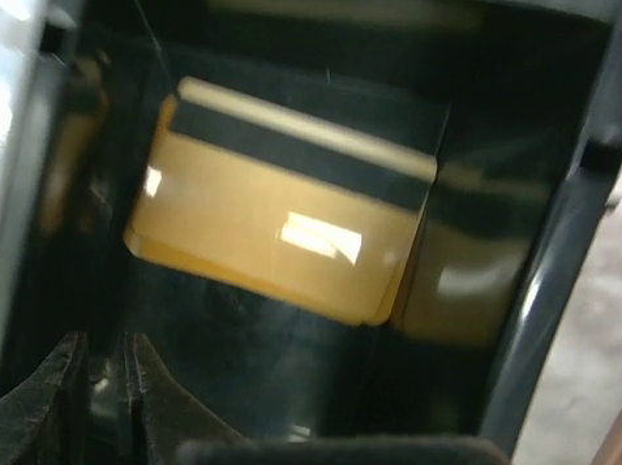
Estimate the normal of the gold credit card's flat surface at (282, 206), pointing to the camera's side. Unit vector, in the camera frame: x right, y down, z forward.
[0.13, 0.02, -0.99]
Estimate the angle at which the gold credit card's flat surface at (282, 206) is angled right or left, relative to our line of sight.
5° right
